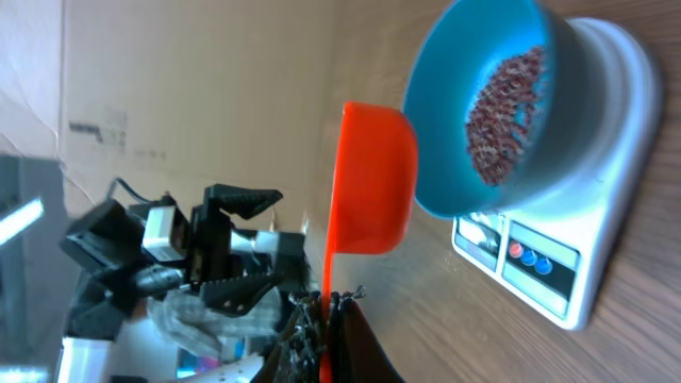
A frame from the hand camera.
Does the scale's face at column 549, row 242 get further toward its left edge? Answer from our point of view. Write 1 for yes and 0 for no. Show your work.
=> Normal (right, down, forward): x=-0.96, y=0.01, z=-0.28
Result: 1
